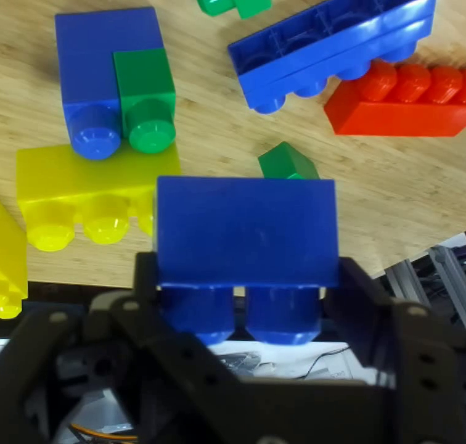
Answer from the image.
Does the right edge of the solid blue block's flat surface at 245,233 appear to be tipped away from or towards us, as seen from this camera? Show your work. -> Normal (right, down, forward): [0.21, -0.25, -0.95]
Result: Away from us.
